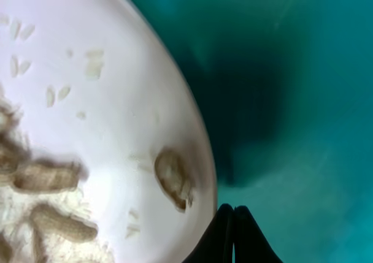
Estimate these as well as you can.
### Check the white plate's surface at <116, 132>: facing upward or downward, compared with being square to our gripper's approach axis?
Up

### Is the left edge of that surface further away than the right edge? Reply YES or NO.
YES

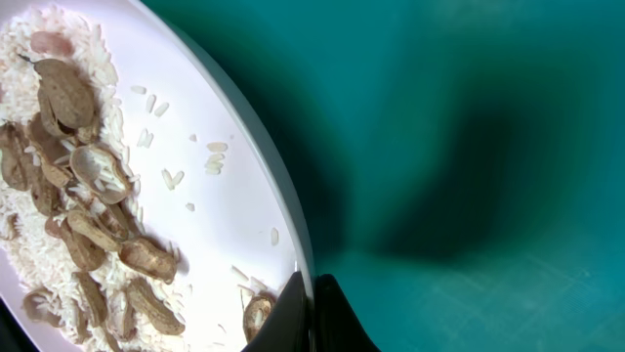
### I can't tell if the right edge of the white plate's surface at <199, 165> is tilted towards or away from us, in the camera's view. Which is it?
Towards

